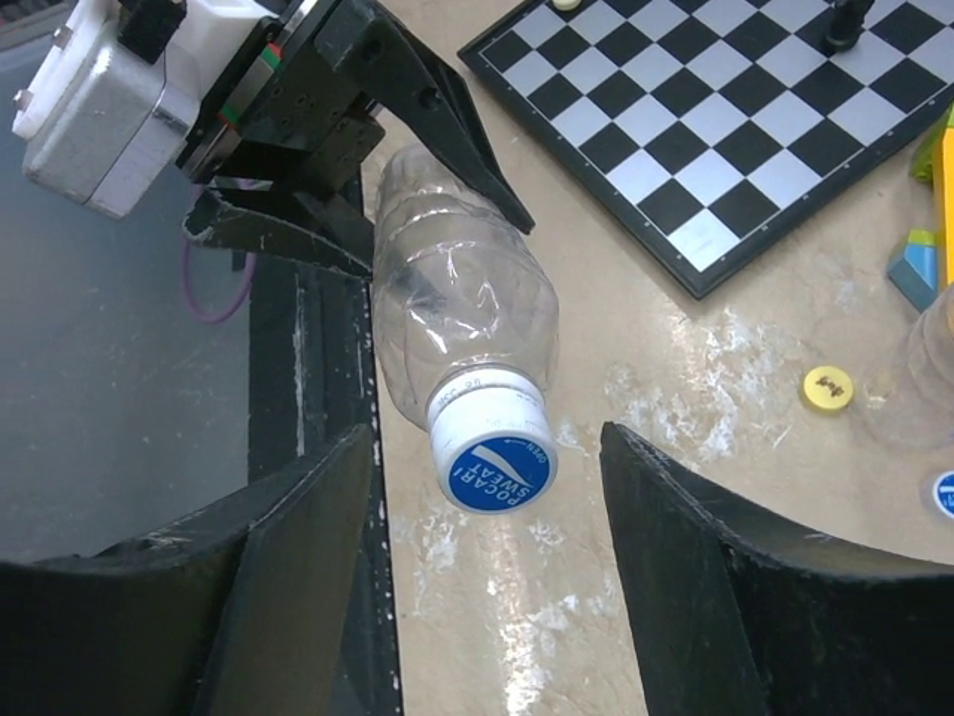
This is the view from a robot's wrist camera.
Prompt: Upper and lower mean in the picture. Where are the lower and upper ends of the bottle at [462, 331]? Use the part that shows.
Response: [508, 511] and [415, 144]

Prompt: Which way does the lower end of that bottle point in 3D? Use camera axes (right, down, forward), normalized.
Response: x=0.19, y=0.72, z=-0.67

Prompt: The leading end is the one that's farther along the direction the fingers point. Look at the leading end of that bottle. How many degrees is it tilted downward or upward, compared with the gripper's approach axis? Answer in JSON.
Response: {"direction": "down", "degrees": 2}

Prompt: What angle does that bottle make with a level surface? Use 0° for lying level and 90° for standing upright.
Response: 20 degrees

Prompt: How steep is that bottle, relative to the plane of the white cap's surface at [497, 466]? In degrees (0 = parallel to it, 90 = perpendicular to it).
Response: 75 degrees

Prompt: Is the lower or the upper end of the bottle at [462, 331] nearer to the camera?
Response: Lower

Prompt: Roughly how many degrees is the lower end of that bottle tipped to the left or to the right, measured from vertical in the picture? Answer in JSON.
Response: {"direction": "right", "degrees": 14}

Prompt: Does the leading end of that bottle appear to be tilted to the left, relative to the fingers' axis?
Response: Yes

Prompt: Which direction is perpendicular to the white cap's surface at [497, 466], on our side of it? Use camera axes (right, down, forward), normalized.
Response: x=0.11, y=0.53, z=-0.84

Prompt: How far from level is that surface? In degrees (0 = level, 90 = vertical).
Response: 54 degrees

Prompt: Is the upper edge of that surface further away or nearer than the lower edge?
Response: Nearer

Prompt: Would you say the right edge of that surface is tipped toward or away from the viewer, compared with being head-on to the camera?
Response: Away

